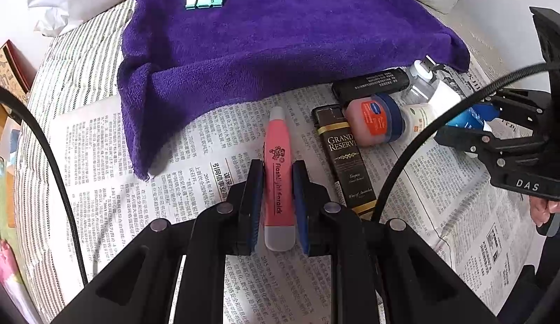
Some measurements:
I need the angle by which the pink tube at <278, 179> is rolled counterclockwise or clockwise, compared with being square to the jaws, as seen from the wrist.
CCW by 1 deg

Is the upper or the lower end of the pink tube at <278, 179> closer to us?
lower

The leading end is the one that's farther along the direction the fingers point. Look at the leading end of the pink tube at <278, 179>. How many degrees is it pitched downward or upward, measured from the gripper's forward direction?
up by 47 deg

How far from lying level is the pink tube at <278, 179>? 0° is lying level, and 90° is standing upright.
3 deg

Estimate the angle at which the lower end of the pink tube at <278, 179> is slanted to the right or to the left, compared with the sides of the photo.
right by 1 deg

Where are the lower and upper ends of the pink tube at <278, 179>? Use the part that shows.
<280, 251> and <277, 106>

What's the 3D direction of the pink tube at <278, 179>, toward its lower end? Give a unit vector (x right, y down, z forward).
x=0.02, y=0.97, z=-0.25

